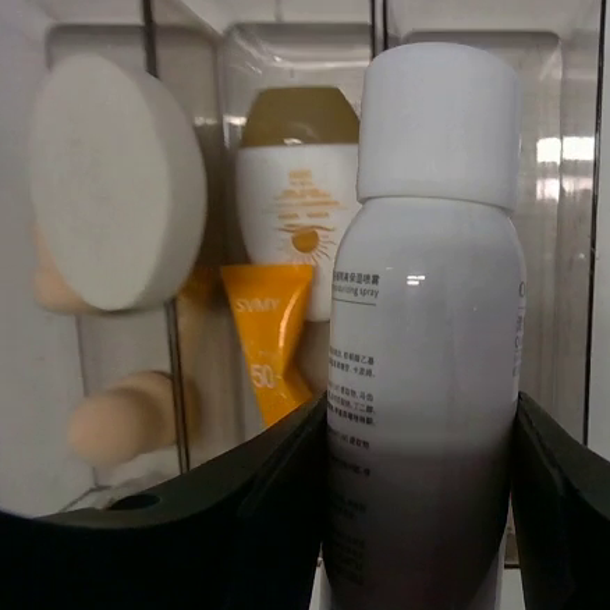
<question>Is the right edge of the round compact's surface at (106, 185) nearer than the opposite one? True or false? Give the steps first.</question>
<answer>Normal (right, down, forward): x=-0.65, y=0.16, z=-0.74
Result: True</answer>
